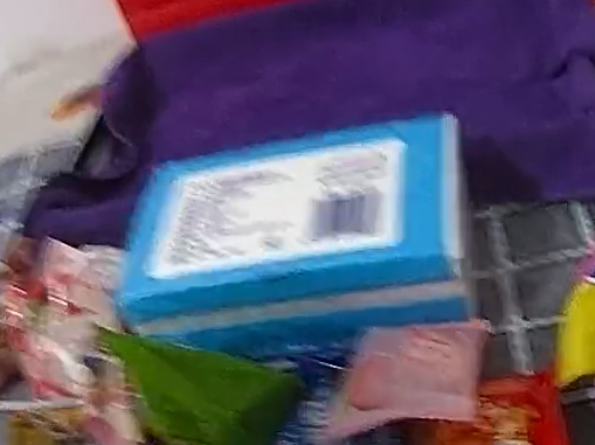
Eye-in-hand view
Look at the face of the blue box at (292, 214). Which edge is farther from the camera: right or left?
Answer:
left
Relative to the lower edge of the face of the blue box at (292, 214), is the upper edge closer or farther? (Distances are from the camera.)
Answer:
farther
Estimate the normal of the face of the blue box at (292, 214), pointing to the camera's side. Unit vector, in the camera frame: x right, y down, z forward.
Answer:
x=-0.33, y=-0.66, z=-0.67
